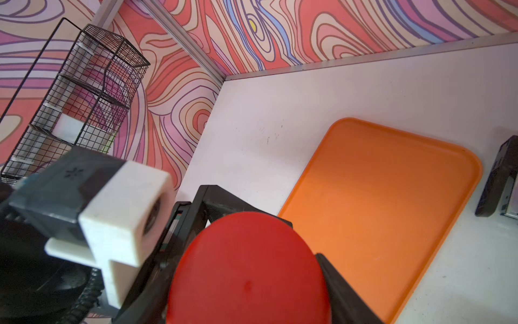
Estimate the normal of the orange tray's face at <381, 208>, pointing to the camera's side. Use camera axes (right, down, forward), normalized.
x=-0.53, y=-0.36, z=-0.77
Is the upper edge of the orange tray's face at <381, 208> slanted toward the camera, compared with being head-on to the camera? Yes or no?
no
